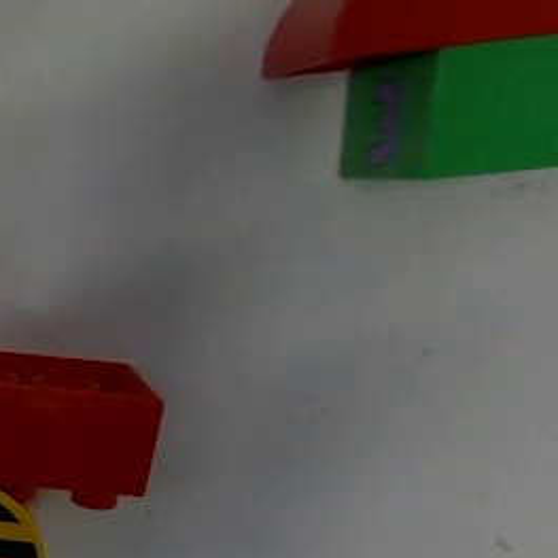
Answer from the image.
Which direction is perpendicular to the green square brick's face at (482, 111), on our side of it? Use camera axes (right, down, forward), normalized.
x=0.32, y=0.17, z=-0.93
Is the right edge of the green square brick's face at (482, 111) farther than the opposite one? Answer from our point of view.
yes
